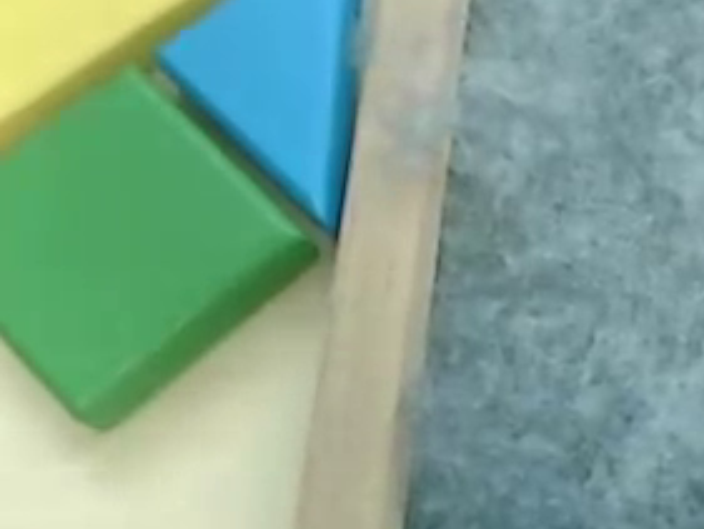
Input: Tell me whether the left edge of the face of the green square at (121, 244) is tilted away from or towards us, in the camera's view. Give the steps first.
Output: Normal (right, down, forward): [-0.30, -0.37, -0.88]
Result: Away
